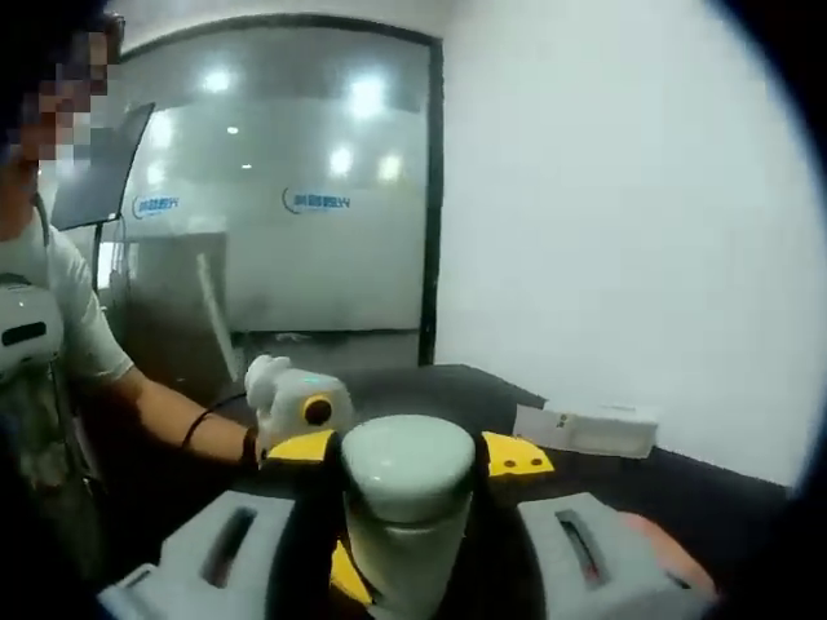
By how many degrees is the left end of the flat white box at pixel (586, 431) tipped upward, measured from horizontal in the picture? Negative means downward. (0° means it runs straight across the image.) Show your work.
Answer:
Ends: left (514, 423); right (657, 434)
Result: 5
